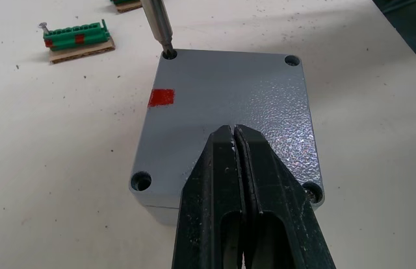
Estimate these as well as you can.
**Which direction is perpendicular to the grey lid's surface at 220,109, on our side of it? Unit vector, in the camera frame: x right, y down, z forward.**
[-0.03, -0.50, -0.87]

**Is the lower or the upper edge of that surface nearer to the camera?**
lower

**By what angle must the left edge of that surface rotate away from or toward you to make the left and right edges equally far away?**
0°

